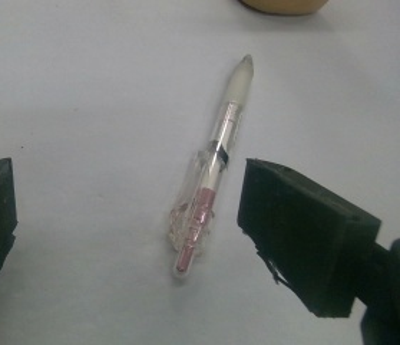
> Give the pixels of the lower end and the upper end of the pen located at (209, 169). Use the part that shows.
(170, 273) and (251, 55)
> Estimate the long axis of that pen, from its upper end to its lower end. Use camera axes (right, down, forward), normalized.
x=-0.26, y=0.71, z=-0.65
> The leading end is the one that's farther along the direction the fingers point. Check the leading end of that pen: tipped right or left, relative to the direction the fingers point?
right
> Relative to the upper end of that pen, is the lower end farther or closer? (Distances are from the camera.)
closer
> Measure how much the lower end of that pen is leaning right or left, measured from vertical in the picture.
20 deg left
